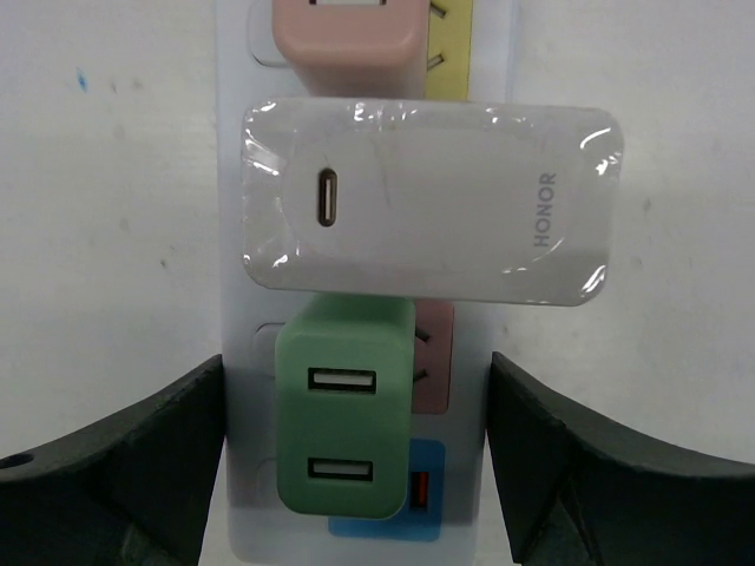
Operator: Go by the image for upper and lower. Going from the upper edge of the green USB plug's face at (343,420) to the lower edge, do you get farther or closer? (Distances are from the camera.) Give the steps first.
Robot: Normal (right, down, forward): x=-0.06, y=0.14, z=-0.99
Result: farther
